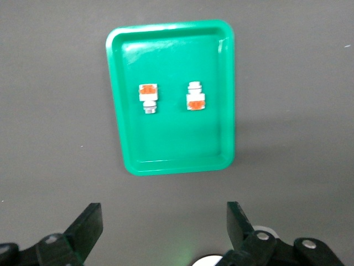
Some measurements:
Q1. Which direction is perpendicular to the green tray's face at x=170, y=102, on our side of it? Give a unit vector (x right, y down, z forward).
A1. (0.01, 0.27, -0.96)

